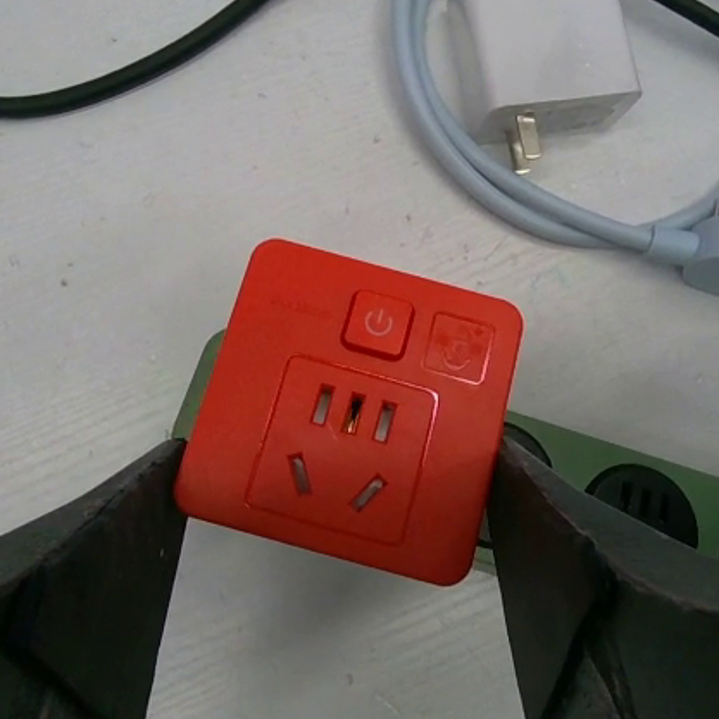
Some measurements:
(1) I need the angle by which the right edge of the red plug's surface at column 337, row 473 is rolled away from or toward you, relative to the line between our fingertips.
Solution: 2 degrees away.
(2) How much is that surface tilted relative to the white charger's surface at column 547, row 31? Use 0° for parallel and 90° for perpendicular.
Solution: 7 degrees.
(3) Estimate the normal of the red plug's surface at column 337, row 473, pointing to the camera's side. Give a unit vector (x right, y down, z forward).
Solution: [0.02, -0.21, -0.98]
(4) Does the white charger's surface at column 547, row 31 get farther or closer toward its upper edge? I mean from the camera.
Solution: Farther.
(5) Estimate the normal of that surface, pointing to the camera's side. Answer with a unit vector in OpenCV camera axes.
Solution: [0.04, -0.10, -0.99]
